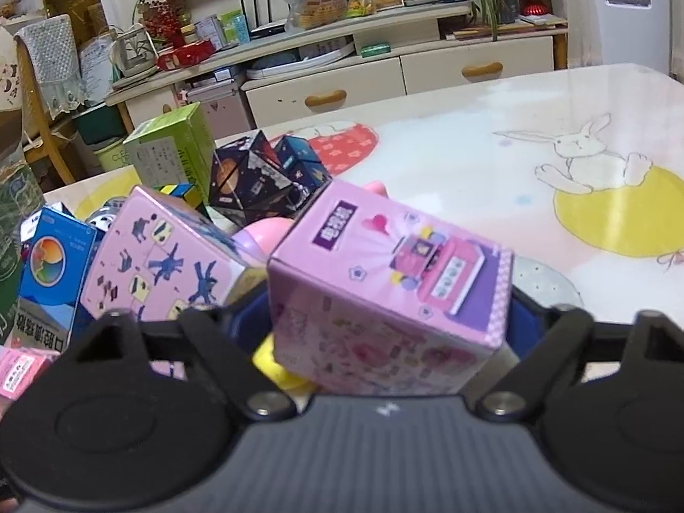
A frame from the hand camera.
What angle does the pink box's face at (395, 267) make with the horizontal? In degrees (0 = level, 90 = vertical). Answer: 27 degrees
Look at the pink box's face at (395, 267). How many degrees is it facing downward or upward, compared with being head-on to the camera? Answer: Upward by 33 degrees
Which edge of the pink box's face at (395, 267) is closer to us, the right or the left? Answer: The left edge
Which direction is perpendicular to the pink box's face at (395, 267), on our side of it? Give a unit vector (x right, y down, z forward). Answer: (0.14, -0.55, -0.82)
